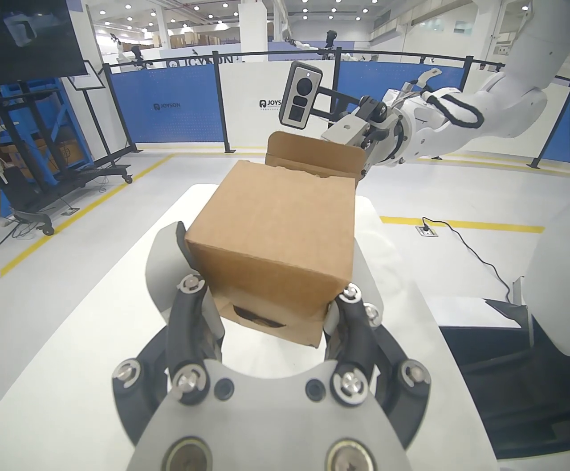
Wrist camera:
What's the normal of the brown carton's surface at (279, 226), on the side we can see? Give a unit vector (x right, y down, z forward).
x=0.08, y=-0.65, z=-0.76

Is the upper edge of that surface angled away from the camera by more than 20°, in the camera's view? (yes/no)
yes

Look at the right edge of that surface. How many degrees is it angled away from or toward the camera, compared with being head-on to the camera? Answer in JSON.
{"direction": "away", "degrees": 5}

